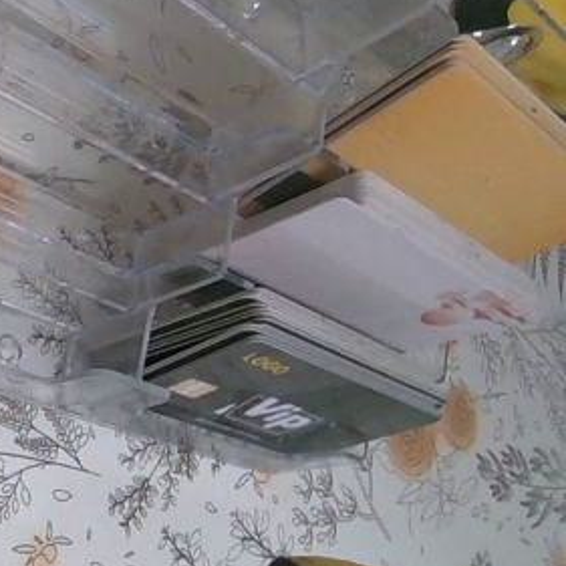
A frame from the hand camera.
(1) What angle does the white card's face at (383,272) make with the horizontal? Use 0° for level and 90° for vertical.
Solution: 64°
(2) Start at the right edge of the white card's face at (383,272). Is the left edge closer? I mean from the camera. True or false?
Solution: True
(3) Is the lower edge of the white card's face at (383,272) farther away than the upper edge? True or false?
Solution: True
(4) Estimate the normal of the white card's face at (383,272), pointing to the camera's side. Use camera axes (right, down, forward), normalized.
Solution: x=0.29, y=0.78, z=-0.55
